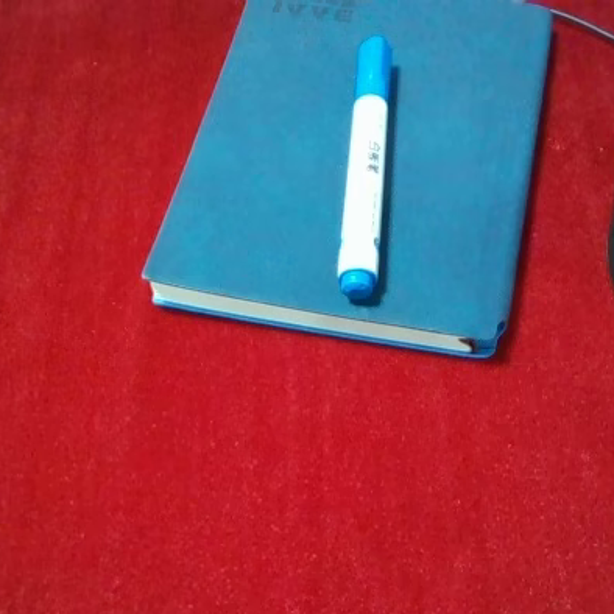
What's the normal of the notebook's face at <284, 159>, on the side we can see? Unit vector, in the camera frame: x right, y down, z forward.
x=-0.02, y=-0.56, z=-0.83
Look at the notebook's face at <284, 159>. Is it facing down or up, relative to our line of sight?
up
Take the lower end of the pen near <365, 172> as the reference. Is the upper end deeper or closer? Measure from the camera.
deeper
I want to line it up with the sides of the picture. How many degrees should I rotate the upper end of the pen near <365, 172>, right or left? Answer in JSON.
{"turn": "left", "degrees": 4}
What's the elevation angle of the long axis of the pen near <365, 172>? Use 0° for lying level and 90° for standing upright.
0 deg
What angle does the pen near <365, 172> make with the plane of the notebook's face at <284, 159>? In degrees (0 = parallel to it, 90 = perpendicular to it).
0 deg
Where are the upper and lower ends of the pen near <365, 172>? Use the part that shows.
<375, 36> and <355, 300>
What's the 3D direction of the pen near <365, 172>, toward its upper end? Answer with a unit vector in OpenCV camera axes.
x=0.09, y=-0.82, z=0.56
